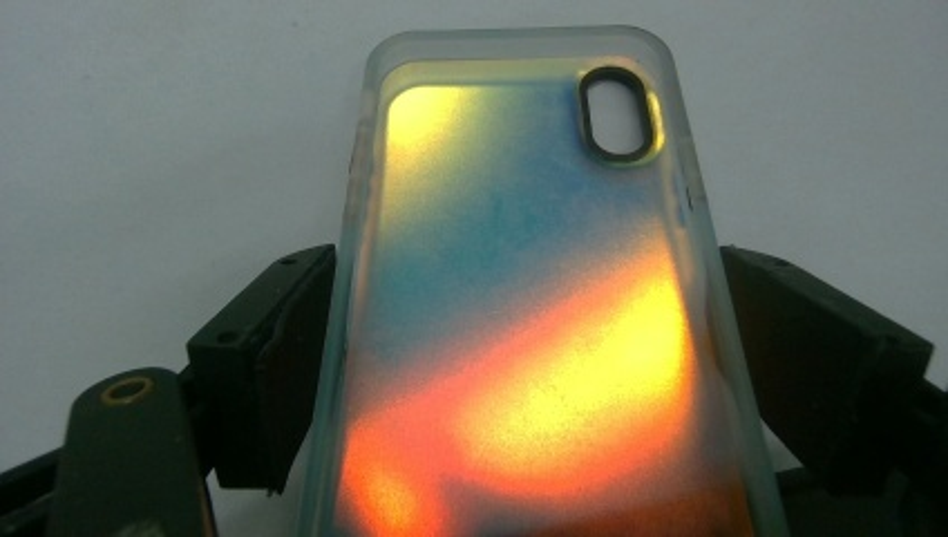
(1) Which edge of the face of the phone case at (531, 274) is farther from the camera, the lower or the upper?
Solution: the upper edge
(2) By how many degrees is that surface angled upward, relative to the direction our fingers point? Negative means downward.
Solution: 38
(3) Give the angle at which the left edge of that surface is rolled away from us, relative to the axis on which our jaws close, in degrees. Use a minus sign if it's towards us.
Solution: 2
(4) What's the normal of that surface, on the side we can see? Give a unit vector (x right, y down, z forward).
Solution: x=-0.03, y=-0.35, z=-0.94
